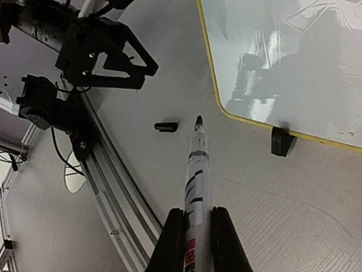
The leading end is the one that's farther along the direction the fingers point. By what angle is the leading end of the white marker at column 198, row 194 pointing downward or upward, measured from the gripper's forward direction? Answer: 1° up
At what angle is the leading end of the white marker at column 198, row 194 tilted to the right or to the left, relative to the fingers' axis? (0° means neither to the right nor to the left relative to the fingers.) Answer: 0°
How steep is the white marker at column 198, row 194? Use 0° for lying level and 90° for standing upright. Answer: 26°
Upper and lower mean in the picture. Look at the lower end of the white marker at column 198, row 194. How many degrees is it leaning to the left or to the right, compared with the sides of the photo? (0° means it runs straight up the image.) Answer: 0°
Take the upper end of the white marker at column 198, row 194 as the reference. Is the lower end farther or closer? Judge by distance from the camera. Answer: closer
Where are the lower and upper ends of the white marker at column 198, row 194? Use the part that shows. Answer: column 198, row 271 and column 198, row 116
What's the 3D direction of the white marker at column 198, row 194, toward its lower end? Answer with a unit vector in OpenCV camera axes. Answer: x=-0.05, y=0.64, z=-0.77
